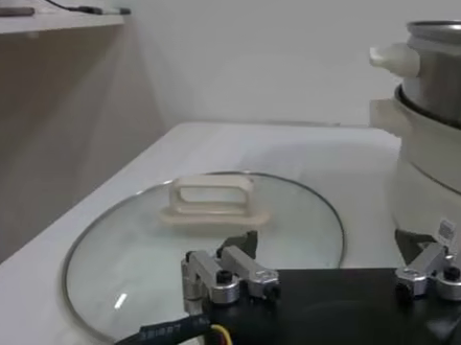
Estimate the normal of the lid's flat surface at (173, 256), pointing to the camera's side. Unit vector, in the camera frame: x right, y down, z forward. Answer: [-0.08, -0.88, -0.46]
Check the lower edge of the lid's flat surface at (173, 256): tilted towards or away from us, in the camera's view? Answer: towards
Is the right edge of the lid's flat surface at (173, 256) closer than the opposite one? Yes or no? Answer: yes
